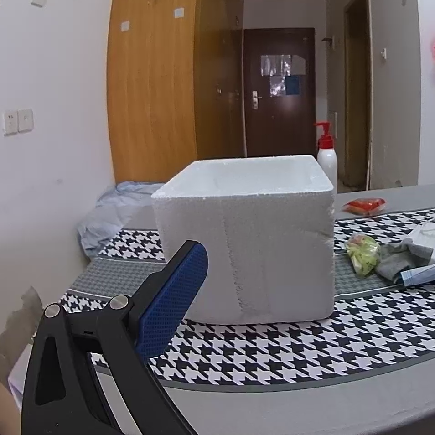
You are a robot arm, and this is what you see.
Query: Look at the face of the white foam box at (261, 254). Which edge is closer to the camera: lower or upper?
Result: Upper.
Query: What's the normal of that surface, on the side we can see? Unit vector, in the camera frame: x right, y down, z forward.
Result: [-0.17, 0.39, -0.90]
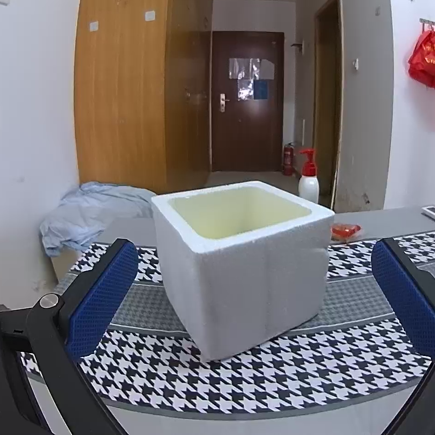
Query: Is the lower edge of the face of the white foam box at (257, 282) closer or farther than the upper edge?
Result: Farther.
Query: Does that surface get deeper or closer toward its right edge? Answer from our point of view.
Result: Deeper.
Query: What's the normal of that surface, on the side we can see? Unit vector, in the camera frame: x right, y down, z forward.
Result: [0.43, 0.34, -0.84]
